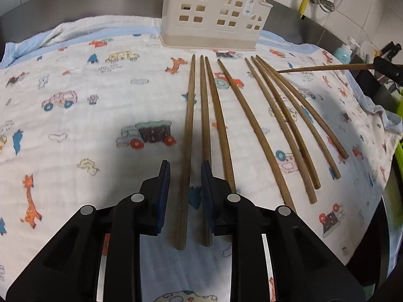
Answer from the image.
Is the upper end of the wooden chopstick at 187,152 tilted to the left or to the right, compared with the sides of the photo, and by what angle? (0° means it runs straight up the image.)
4 degrees to the right
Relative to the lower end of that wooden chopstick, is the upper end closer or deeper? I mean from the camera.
deeper
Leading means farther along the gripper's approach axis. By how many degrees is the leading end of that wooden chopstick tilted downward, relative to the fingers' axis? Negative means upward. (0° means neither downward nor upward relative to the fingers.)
-37
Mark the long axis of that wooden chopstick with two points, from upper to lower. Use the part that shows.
193,54 and 180,249
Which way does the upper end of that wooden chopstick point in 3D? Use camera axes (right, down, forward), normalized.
(0.01, -0.88, 0.47)
